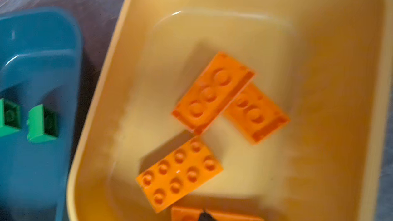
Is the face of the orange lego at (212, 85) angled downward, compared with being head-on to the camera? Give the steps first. Normal (right, down, forward): x=-0.11, y=-0.11, z=-0.99
Result: no
